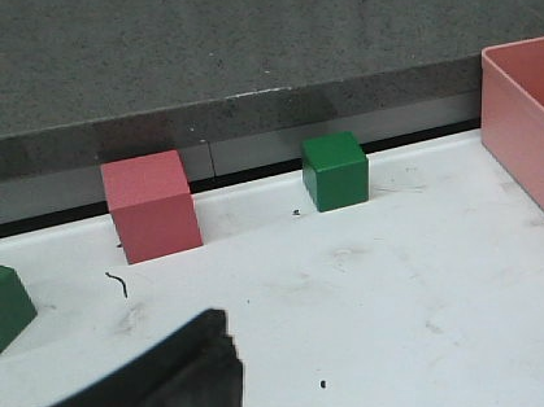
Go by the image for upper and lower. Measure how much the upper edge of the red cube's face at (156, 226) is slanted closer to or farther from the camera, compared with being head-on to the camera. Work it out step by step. Normal (right, down, forward): [0.27, 0.60, -0.75]
Result: Closer by 39 deg
